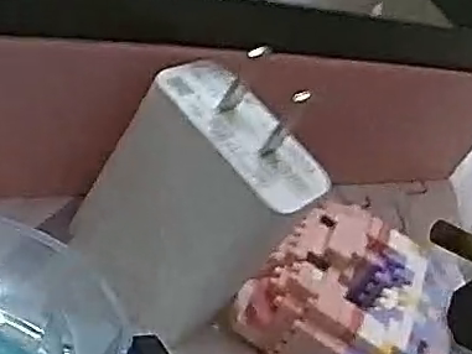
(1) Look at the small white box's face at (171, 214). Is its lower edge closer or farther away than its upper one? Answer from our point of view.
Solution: Farther away
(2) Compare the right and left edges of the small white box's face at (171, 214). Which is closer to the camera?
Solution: The right edge
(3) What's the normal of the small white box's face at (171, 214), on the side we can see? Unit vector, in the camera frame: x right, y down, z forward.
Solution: x=-0.55, y=0.25, z=-0.80
